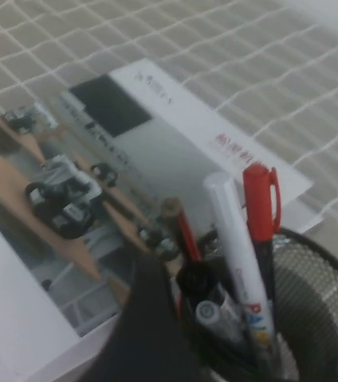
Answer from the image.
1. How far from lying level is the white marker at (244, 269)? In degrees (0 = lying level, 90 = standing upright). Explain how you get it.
Ends: lower (274, 376); upper (217, 172)
Axis, upper to lower (right, down, forward): [0.27, 0.95, 0.16]
Up: [0.20, -0.68, -0.70]
Result: 45 degrees.
